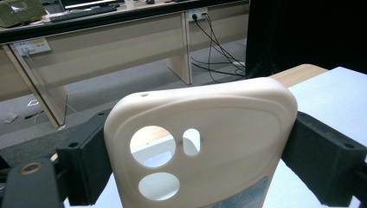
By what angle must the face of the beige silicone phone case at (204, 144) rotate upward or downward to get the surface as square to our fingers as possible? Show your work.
Normal (right, down, forward): x=0.13, y=0.39, z=-0.91
Fingers: x=0.00, y=-0.30, z=0.95
Result: Turn it up by 6 degrees
